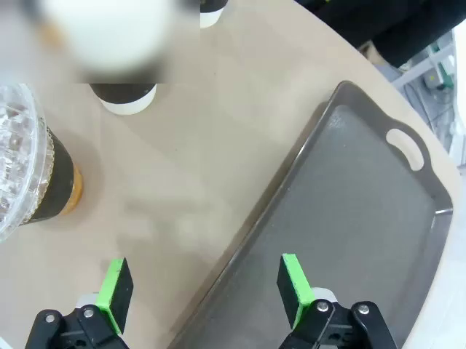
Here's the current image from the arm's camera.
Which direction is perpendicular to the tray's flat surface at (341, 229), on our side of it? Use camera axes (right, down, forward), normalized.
(0.26, -0.18, -0.95)
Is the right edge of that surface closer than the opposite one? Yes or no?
No.
